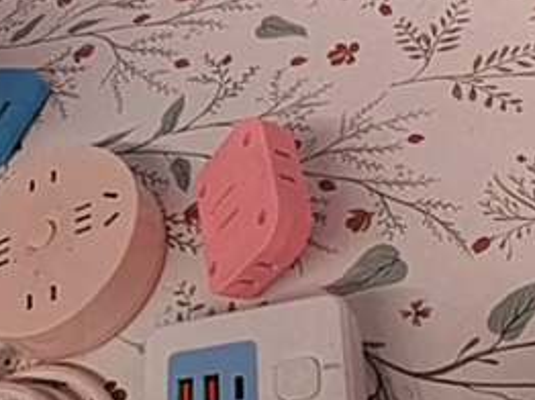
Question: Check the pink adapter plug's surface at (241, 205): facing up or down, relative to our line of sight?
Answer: Up.

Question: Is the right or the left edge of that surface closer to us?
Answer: Right.

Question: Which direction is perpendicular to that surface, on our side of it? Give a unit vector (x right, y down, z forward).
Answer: x=-0.81, y=-0.25, z=-0.52

